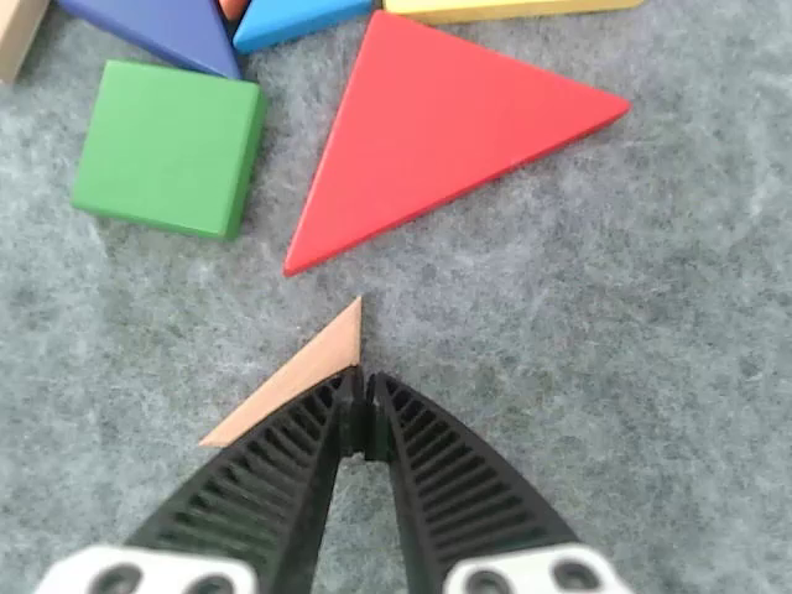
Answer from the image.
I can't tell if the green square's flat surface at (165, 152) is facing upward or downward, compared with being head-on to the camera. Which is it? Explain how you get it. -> Normal (right, down, forward): (-0.01, -0.08, -1.00)
Result: Up.
